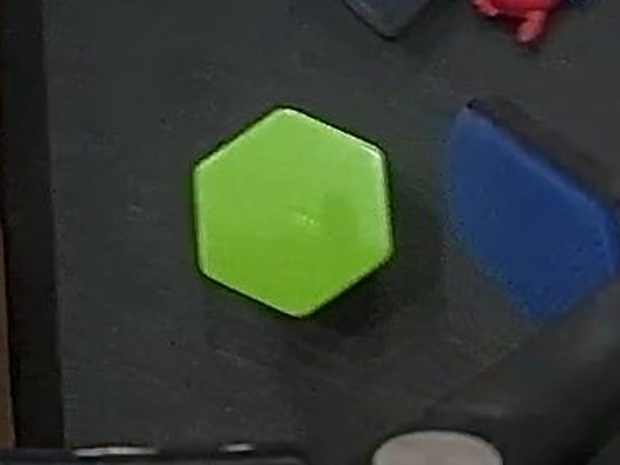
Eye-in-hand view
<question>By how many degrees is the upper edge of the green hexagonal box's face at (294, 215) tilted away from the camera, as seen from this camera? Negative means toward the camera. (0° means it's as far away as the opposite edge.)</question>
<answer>1</answer>
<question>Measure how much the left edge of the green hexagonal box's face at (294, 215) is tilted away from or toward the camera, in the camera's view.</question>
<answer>1 degree away.</answer>
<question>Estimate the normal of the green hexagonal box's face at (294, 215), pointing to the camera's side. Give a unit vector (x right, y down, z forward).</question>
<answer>x=0.00, y=-0.01, z=-1.00</answer>
